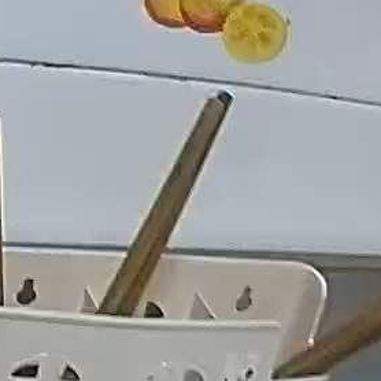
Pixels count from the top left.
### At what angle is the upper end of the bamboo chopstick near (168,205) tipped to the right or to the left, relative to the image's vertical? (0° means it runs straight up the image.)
26° to the right.

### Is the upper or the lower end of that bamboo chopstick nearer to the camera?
The upper end.

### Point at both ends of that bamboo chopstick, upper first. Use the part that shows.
(222,91) and (110,318)

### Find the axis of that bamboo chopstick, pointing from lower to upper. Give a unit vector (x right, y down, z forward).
x=0.44, y=-0.87, z=-0.23

